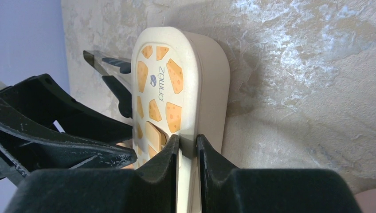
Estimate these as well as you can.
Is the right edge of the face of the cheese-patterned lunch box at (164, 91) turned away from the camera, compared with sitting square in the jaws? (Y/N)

N

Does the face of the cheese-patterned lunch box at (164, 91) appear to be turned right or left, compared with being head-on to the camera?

Left.

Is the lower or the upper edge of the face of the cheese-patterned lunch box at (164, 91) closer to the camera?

Upper.

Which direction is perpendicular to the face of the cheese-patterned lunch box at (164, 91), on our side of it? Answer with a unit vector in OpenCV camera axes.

[-0.78, 0.13, -0.62]

